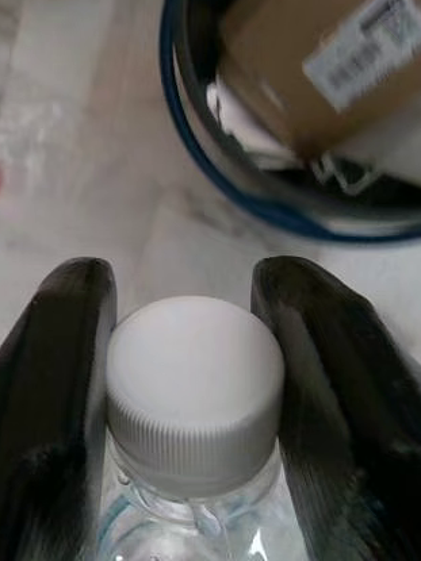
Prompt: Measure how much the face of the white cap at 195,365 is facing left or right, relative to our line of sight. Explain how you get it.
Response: Normal (right, down, forward): (0.01, -0.74, -0.67)
Result: 0 deg

